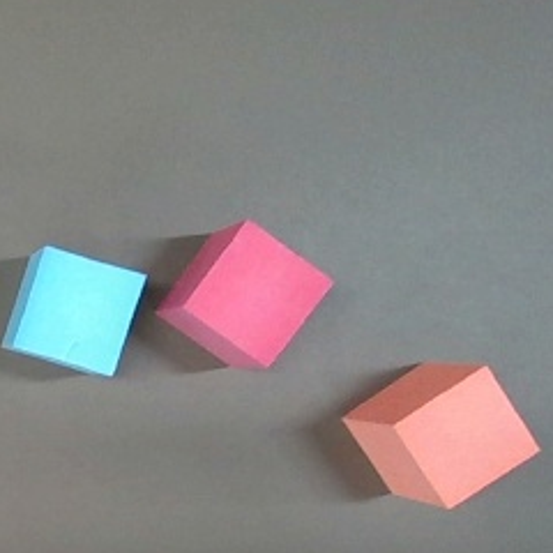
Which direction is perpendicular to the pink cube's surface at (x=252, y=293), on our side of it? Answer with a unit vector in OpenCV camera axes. [0.38, -0.06, -0.92]
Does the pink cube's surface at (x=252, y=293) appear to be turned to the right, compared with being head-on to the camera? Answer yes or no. yes
